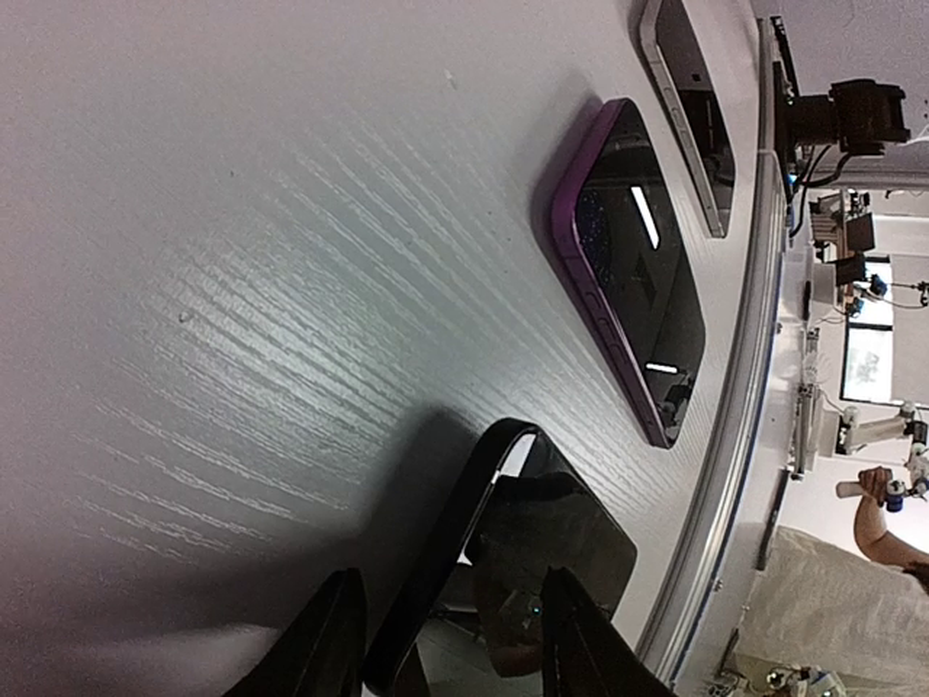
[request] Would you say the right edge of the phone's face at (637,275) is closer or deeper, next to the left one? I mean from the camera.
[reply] Deeper.
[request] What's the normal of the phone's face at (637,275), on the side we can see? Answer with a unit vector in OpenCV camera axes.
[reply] [0.73, 0.12, -0.68]
